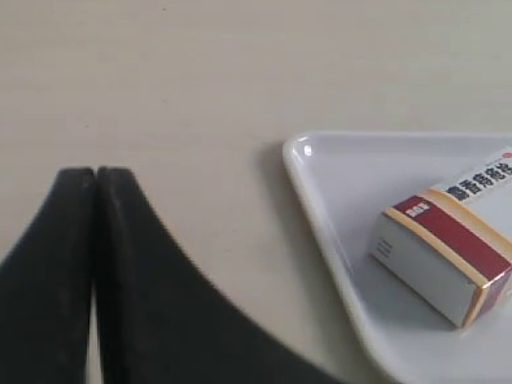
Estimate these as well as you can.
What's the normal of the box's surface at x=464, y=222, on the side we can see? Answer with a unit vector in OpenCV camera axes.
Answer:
x=0.20, y=-0.75, z=-0.63
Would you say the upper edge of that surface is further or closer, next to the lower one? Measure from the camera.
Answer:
Further.
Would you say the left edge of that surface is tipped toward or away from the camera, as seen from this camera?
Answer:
Toward.
